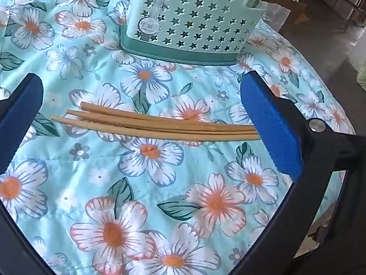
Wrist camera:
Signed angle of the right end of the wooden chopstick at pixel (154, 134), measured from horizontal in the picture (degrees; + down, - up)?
5
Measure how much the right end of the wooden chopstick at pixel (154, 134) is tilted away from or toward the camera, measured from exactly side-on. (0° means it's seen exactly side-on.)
Away by 22 degrees.
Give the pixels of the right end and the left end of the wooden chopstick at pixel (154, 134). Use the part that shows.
(259, 136) and (51, 117)
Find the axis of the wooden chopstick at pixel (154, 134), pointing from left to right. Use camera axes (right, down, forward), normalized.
[0.91, 0.06, 0.42]
